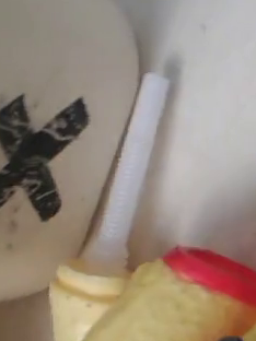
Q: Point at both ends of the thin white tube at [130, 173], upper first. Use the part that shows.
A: [158, 74] and [102, 270]
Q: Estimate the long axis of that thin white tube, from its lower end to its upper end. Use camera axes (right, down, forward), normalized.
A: [0.28, -0.96, 0.10]
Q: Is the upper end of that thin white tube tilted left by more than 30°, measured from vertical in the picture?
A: no
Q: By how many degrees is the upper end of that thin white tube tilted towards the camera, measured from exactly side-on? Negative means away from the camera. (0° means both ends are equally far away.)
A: -5
